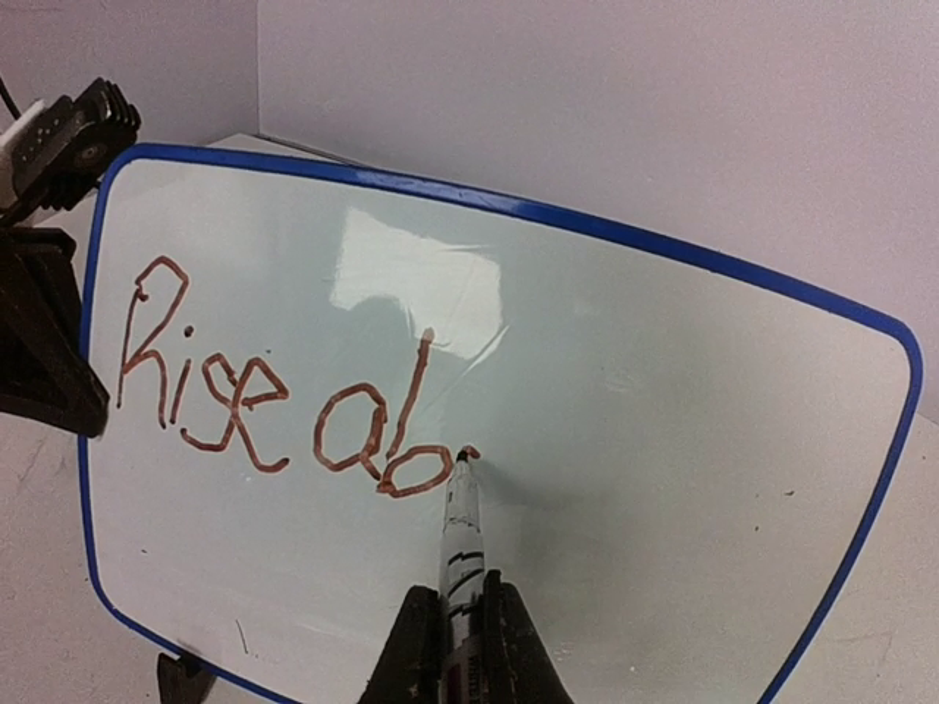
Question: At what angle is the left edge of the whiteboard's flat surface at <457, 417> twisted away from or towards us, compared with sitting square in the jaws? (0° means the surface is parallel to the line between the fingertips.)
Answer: 8° away from us

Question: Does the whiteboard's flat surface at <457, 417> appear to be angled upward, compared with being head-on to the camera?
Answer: no

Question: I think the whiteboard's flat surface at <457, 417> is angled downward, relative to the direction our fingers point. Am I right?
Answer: no

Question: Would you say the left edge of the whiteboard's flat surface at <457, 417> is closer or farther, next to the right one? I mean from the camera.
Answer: farther

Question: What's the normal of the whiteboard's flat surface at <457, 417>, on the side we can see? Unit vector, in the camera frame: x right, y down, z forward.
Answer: x=-0.12, y=0.14, z=-0.98

